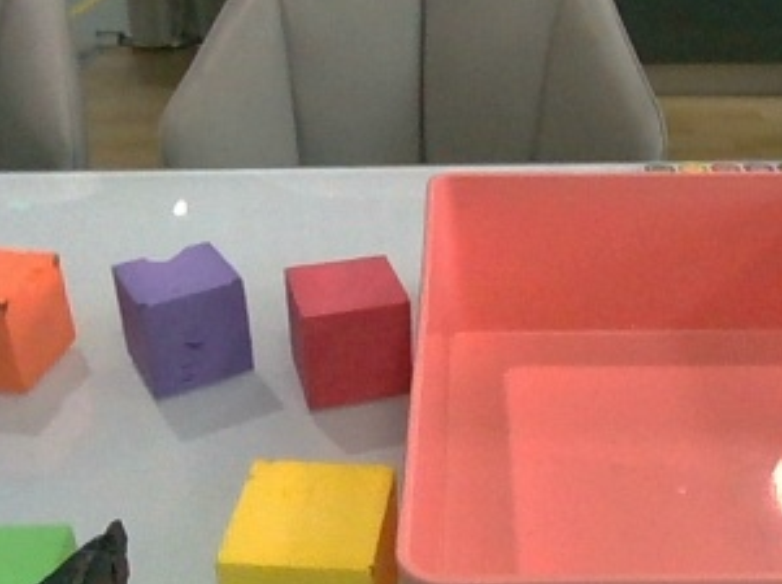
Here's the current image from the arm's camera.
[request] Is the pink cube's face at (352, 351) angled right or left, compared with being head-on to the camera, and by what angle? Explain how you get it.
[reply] Normal (right, down, forward): (0.23, 0.48, -0.84)
Result: 14 deg right
